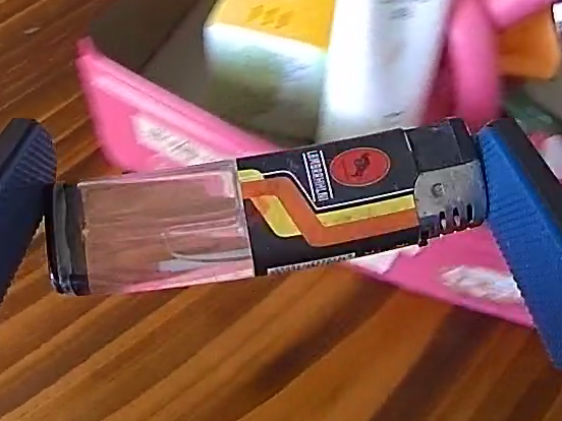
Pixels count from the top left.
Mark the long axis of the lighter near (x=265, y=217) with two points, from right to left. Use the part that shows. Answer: (x=481, y=169) and (x=45, y=243)
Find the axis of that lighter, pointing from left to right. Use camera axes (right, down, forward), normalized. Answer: (0.98, -0.18, 0.05)
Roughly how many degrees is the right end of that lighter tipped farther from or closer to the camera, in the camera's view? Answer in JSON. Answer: {"direction": "farther", "degrees": 2}
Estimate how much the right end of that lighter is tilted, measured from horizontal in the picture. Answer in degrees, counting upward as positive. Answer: 10
